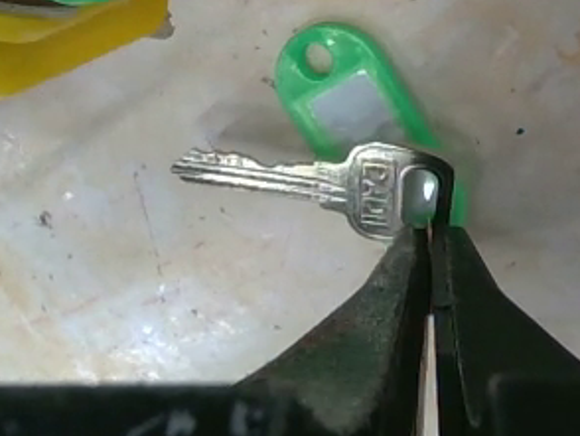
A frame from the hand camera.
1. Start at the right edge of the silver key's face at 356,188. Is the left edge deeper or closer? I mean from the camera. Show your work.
Normal (right, down, forward): (-0.39, 0.35, -0.85)
Result: Deeper.
